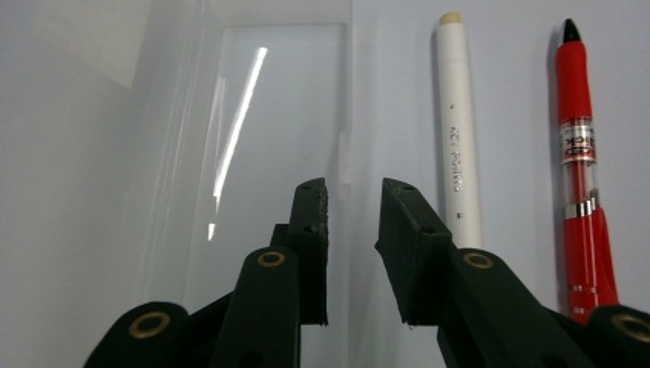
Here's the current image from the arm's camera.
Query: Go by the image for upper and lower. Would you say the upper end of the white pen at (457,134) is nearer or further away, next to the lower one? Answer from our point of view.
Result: further away
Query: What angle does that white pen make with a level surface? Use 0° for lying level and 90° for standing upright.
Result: 1°
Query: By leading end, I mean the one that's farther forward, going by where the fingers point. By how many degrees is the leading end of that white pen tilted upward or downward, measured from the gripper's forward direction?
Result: 55° upward
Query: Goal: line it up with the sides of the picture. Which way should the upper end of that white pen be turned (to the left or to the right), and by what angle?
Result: turn it 4° to the right
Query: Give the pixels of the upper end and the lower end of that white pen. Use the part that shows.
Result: (449,12) and (464,247)
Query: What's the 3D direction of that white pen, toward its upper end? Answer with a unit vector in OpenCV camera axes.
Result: (0.06, -0.95, 0.29)
